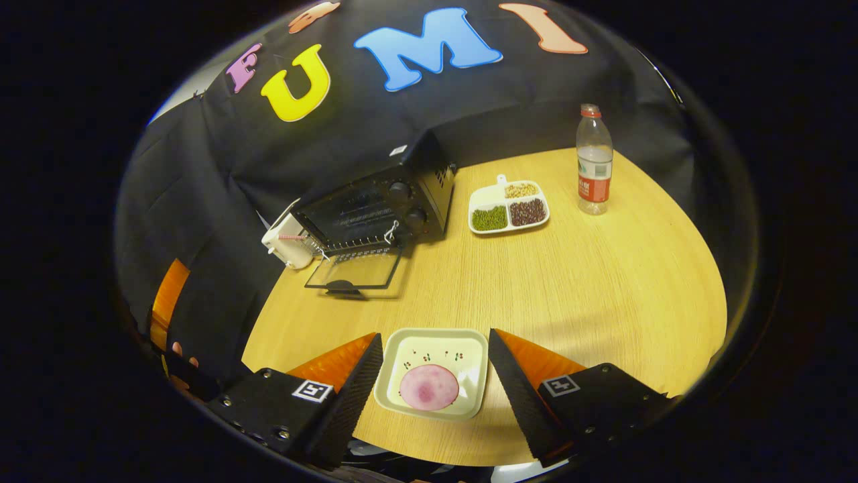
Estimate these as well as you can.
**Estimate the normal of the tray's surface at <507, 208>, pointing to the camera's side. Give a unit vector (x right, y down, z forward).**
(-0.45, -0.63, -0.64)

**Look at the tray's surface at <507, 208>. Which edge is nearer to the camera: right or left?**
Right

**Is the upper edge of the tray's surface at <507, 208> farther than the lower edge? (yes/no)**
Yes

